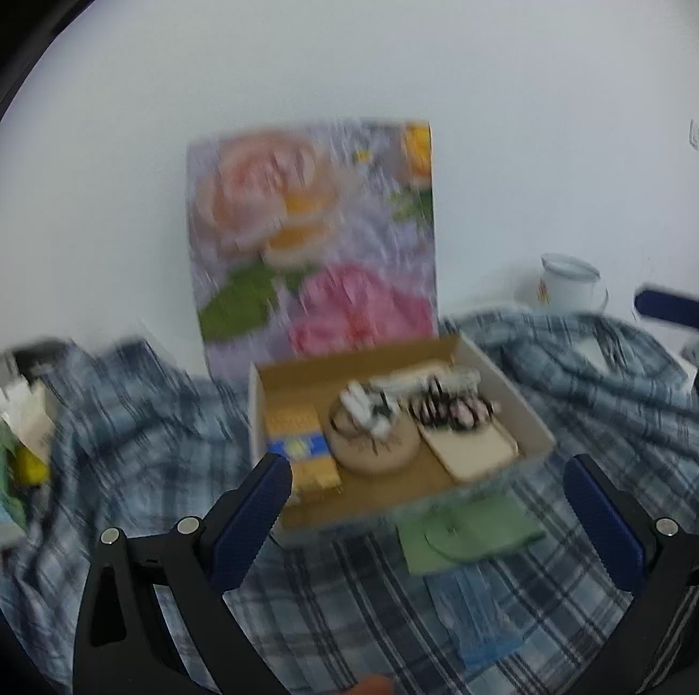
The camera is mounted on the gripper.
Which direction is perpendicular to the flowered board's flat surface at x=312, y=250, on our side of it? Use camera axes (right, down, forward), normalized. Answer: (0.15, 0.25, -0.96)
